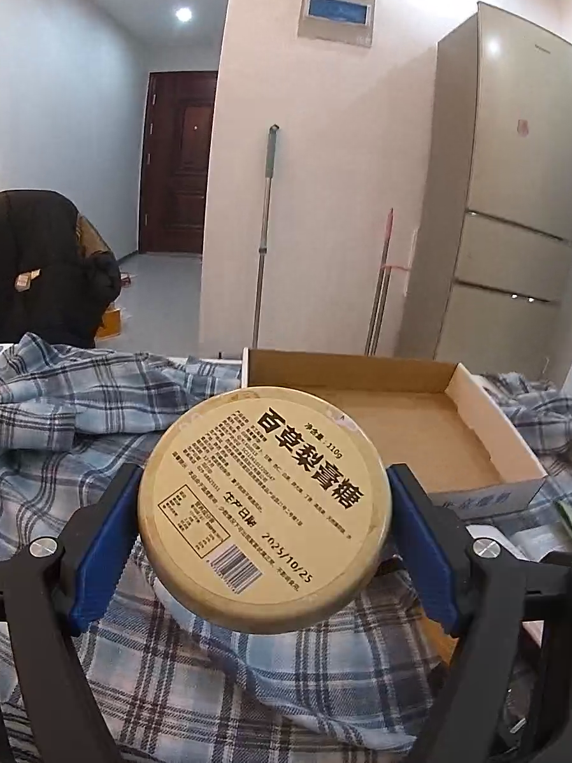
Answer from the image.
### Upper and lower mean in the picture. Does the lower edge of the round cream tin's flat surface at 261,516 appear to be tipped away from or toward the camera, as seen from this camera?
Toward

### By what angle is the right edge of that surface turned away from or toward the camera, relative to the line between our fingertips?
1 deg toward

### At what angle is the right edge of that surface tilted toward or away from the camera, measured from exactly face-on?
0 deg

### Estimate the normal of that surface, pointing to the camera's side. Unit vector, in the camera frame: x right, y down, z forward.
(0.05, -0.55, -0.83)

